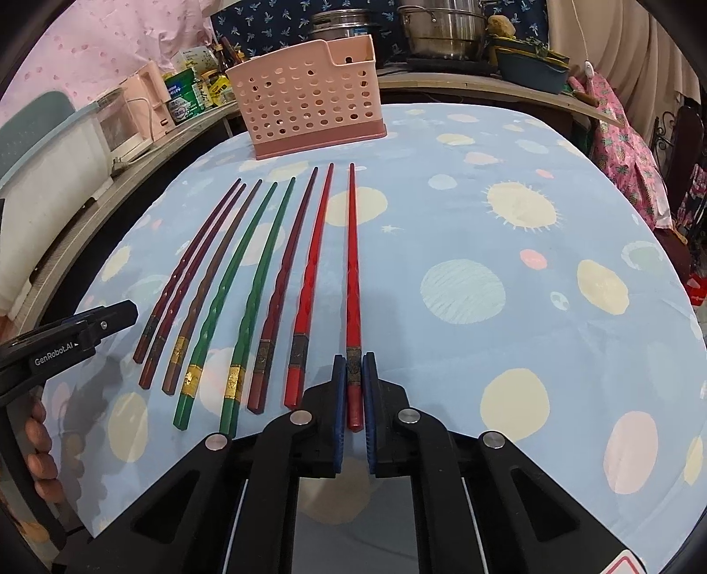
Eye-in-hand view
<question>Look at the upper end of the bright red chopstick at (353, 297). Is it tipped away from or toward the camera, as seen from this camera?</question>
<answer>Away from the camera</answer>
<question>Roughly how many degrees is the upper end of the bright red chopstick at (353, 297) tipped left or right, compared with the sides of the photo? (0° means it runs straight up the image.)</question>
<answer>Left by 1°</answer>
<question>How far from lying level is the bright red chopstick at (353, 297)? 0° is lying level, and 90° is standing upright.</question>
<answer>1°</answer>
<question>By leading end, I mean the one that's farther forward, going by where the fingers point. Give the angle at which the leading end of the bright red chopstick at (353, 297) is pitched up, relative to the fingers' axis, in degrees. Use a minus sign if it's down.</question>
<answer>37</answer>
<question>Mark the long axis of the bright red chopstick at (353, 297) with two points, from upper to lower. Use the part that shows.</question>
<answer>(351, 163) and (355, 432)</answer>
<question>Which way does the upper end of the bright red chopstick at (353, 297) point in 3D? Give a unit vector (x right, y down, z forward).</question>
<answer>x=-0.01, y=-0.76, z=0.65</answer>
